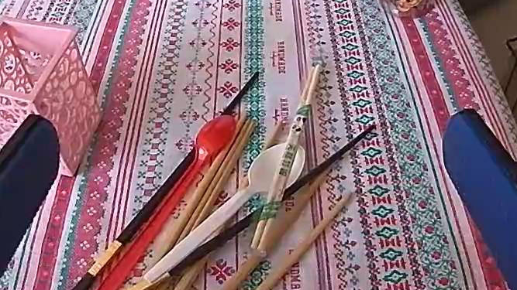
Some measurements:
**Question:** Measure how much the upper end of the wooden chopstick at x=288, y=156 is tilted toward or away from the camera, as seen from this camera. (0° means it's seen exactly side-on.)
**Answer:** 39° away from the camera

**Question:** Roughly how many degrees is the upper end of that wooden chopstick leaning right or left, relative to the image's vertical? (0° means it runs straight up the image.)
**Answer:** 19° right

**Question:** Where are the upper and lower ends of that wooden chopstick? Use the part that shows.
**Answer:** x=318, y=62 and x=255, y=249

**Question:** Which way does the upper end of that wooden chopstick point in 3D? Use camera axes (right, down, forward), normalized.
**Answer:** (0.29, -0.74, 0.61)

